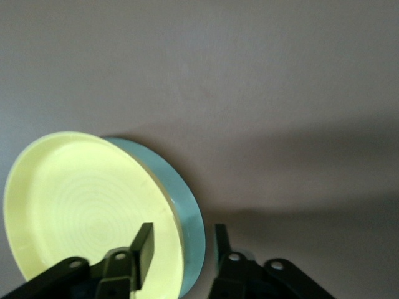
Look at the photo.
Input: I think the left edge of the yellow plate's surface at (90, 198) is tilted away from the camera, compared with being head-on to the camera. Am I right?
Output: yes
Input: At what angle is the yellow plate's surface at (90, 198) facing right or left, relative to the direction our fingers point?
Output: 18 degrees left
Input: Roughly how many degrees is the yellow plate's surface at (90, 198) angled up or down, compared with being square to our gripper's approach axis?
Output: 4 degrees down
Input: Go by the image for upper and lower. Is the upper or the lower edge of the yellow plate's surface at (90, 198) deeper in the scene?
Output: the lower edge
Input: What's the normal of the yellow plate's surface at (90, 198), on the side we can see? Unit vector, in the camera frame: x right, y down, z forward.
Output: x=-0.31, y=0.18, z=-0.93
